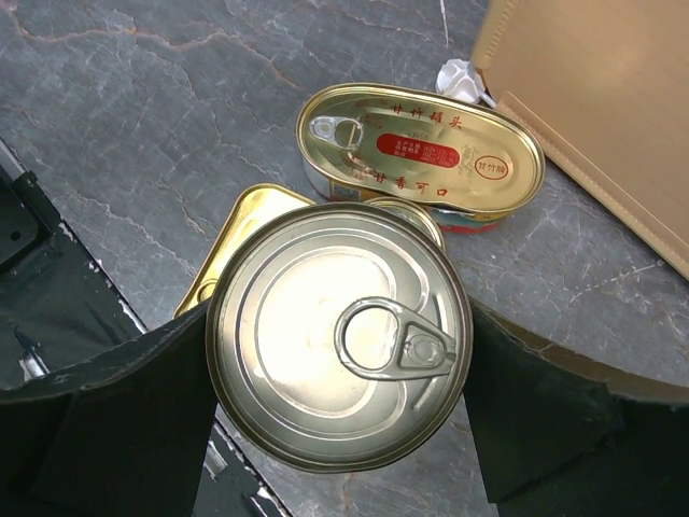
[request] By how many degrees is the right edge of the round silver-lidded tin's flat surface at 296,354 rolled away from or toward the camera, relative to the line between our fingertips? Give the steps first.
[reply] Normal (right, down, forward): (-0.04, -0.27, -0.96)
Line between the fingertips: (1.00, 0.00, 0.01)
Result: Toward by 3 degrees.
